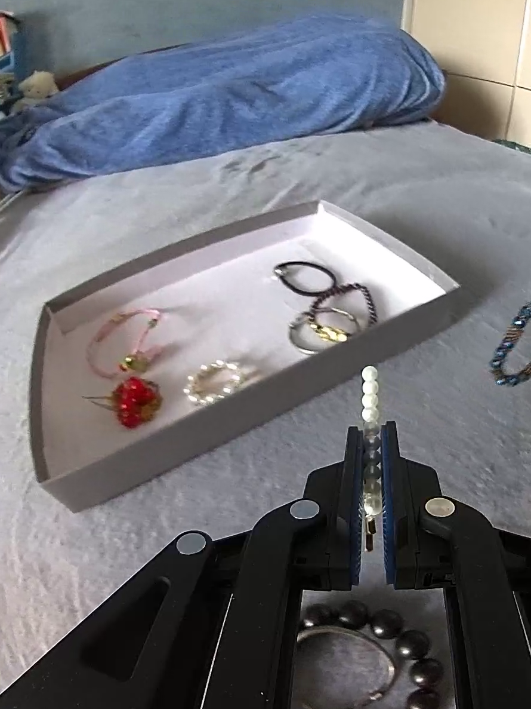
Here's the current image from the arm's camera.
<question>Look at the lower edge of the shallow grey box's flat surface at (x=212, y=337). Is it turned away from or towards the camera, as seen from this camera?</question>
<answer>Towards.</answer>
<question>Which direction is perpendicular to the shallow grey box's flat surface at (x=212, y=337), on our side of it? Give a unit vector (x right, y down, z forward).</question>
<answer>[-0.15, -0.70, -0.70]</answer>
